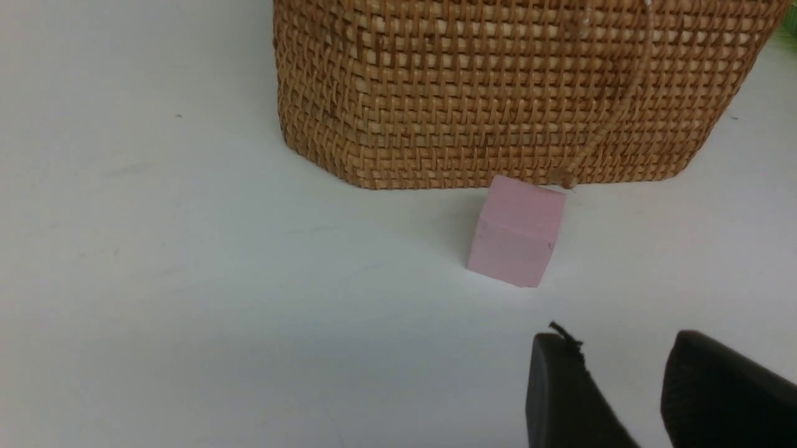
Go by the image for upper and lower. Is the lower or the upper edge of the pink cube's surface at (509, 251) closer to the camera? The upper edge.
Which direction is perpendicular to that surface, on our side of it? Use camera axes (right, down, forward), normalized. x=-0.31, y=0.65, z=-0.70
